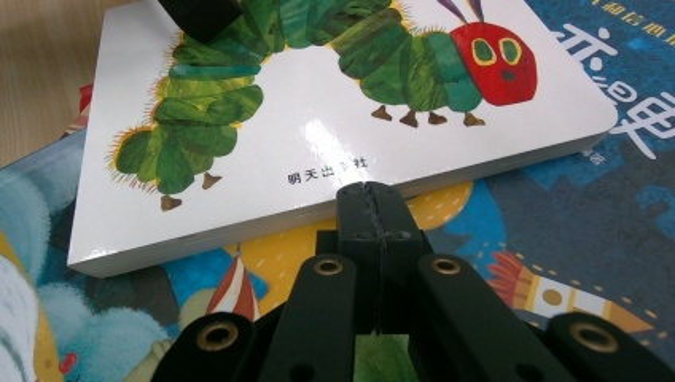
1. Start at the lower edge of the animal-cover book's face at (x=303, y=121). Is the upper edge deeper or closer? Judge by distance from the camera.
Deeper
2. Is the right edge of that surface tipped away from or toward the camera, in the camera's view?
Toward the camera
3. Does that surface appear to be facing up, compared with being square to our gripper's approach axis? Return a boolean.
True
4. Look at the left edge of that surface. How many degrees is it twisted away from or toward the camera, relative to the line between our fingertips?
Away from the camera by 5°
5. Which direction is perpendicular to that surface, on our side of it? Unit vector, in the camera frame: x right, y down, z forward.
x=-0.08, y=-0.46, z=-0.89
